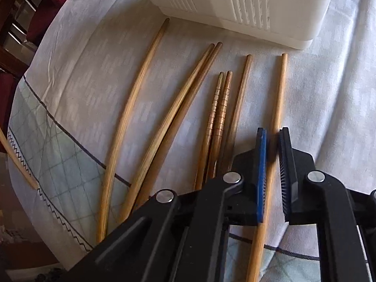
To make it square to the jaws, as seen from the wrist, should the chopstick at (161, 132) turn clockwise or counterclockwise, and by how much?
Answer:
Turn it 30° counterclockwise
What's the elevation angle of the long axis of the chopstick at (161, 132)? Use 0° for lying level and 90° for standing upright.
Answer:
0°
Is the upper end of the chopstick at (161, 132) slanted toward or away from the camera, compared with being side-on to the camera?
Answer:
Toward
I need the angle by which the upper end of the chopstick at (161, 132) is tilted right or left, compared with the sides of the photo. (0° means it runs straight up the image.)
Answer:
27° right
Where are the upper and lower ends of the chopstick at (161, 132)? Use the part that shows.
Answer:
(213, 44) and (120, 223)
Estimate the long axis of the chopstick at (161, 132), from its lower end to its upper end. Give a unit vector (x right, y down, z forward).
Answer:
[0.48, -0.87, -0.09]
